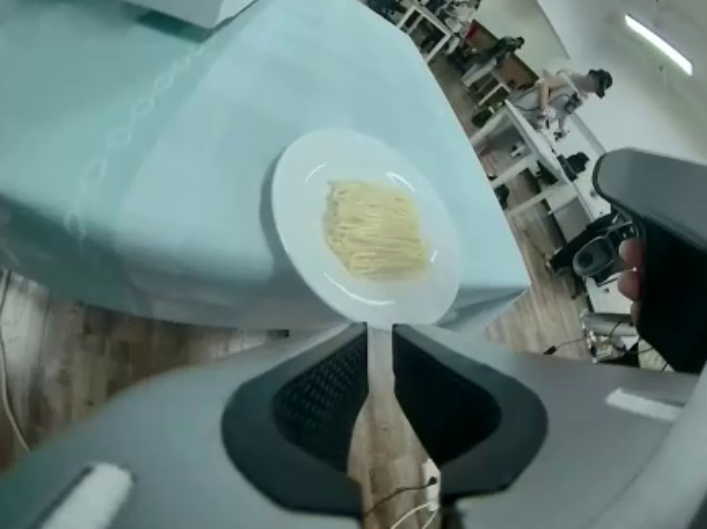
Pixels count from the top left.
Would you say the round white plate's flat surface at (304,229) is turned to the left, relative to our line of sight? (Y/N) N
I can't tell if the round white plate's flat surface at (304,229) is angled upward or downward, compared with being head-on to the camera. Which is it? Upward
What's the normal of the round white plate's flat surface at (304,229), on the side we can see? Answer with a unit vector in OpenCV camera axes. x=0.48, y=-0.28, z=-0.83
